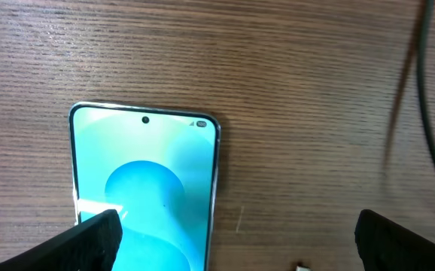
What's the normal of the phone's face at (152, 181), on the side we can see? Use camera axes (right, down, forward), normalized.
[0.00, 0.27, -0.96]

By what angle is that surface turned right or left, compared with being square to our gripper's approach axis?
right by 5 degrees

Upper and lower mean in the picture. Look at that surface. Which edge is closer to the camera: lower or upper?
the upper edge

